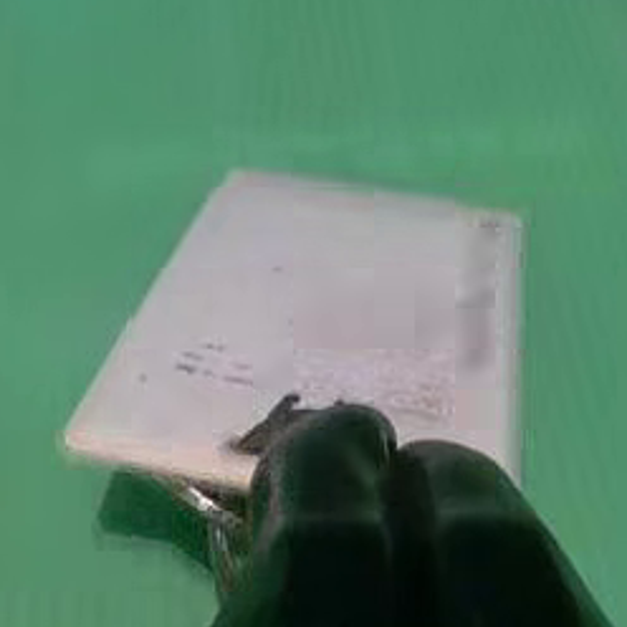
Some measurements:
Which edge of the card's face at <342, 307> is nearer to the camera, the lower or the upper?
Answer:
Lower.
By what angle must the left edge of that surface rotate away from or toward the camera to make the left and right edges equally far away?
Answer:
Turn it away from the camera by 5 degrees.
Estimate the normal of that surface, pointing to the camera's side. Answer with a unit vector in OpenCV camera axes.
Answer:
(0.04, -0.70, -0.71)
